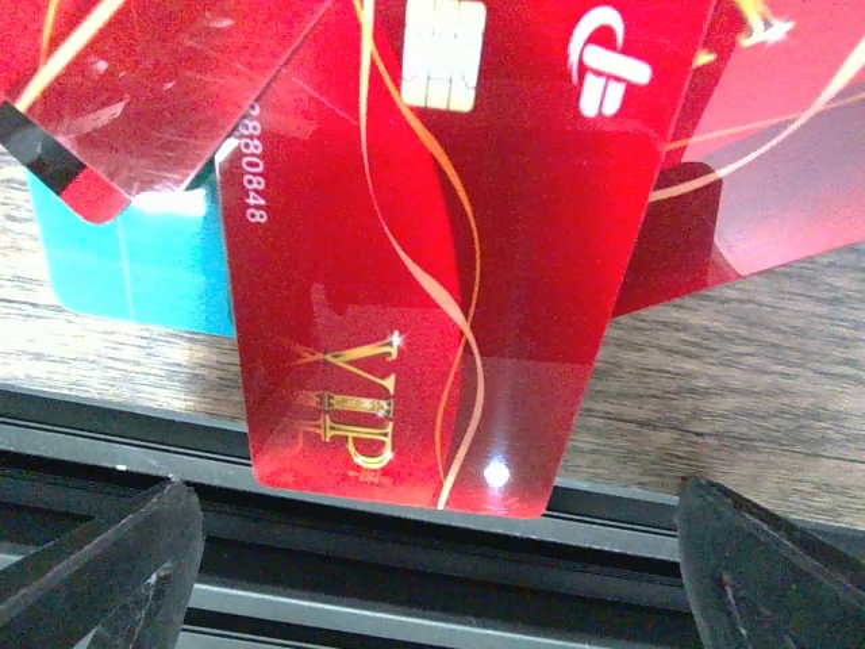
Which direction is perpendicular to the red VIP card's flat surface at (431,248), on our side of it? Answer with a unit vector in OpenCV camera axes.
(-0.06, 0.53, -0.85)
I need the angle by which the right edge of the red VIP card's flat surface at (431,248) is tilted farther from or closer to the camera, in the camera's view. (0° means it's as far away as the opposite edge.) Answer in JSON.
{"direction": "closer", "degrees": 4}
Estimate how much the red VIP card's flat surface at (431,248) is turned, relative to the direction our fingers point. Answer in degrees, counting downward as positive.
7
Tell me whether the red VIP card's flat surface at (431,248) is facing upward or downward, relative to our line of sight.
Down.
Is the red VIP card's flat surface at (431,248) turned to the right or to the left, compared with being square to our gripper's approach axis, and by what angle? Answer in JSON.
{"direction": "left", "degrees": 3}
